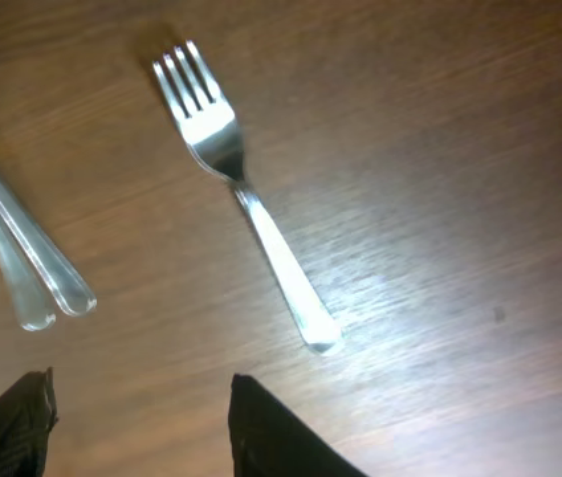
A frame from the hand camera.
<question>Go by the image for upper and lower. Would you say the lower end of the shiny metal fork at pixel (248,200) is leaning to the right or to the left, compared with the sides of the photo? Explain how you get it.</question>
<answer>Ends: lower (331,353); upper (167,53)
Result: right</answer>
